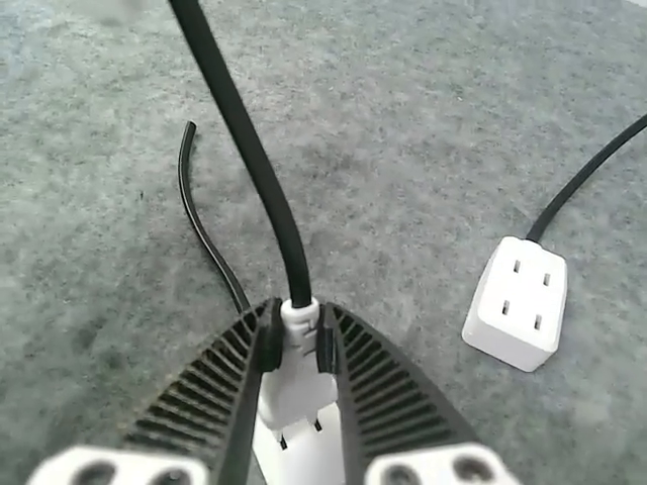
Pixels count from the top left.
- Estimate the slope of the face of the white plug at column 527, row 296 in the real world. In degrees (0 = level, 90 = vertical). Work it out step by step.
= Normal (right, down, forward): [0.06, -0.62, -0.79]
Up: [0.02, -0.55, -0.83]
Result: 5 deg
